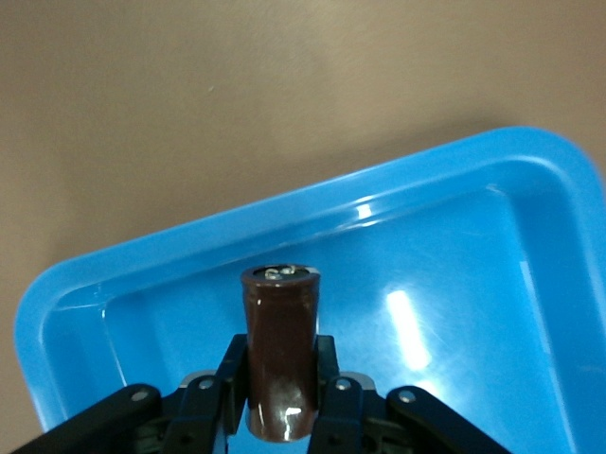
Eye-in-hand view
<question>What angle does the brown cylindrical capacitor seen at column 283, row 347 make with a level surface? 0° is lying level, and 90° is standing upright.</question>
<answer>2°</answer>
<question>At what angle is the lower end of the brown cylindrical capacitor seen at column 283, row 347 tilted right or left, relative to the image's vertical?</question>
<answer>1° right</answer>
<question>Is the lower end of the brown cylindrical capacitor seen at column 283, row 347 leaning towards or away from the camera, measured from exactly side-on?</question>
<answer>away</answer>
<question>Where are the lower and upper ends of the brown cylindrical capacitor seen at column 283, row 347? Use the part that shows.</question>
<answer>column 285, row 441 and column 282, row 265</answer>
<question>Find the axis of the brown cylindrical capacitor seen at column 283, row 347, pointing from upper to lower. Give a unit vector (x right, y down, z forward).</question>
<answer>x=0.01, y=1.00, z=0.08</answer>
